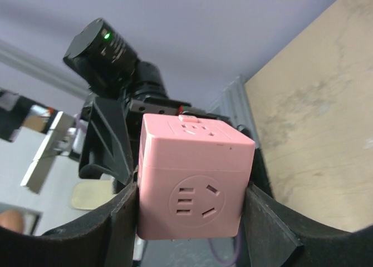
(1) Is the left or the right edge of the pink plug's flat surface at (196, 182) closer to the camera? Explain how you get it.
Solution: Normal (right, down, forward): x=0.17, y=0.19, z=-0.97
Result: left
